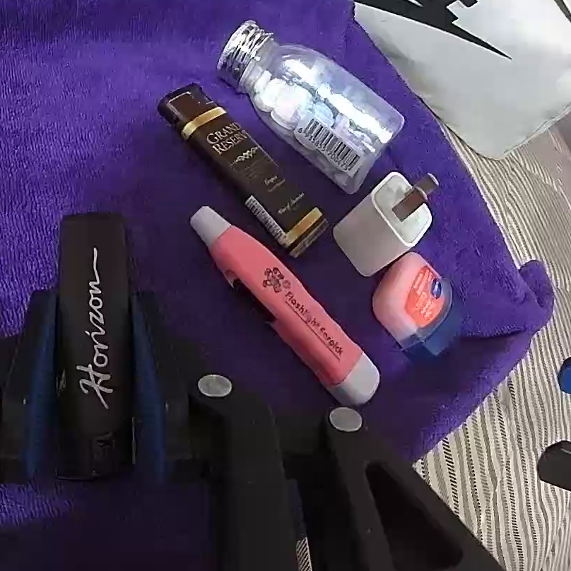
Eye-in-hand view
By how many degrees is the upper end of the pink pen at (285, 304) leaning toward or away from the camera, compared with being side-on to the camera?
9 degrees toward.

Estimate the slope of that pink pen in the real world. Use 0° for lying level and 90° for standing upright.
0 degrees.

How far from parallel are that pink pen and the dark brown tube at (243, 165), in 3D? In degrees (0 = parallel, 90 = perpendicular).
4 degrees.

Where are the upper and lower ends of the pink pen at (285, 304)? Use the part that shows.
(197, 211) and (369, 399)

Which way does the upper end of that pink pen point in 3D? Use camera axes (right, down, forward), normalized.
[-0.69, -0.72, -0.11]

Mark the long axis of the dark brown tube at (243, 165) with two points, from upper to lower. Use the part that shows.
(169, 91) and (313, 243)

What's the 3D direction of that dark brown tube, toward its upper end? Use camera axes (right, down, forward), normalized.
[-0.65, -0.76, -0.06]

